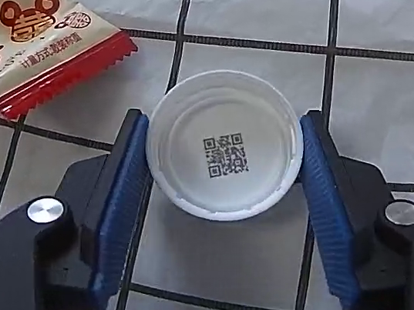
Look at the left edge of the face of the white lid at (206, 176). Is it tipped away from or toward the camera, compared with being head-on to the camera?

away from the camera

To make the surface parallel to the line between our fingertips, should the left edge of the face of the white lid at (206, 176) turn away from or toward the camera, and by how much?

turn it toward the camera by 6°

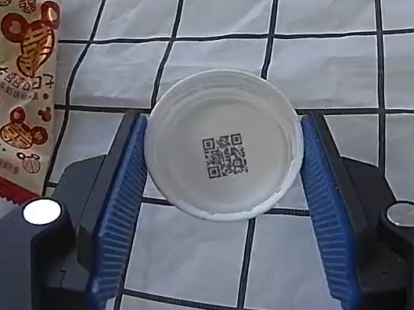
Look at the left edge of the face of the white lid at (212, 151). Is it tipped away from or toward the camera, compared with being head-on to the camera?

away from the camera

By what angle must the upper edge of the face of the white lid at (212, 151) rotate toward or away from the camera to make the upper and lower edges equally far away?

turn it away from the camera by 2°

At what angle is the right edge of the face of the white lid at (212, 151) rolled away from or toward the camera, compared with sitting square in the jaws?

toward the camera by 13°

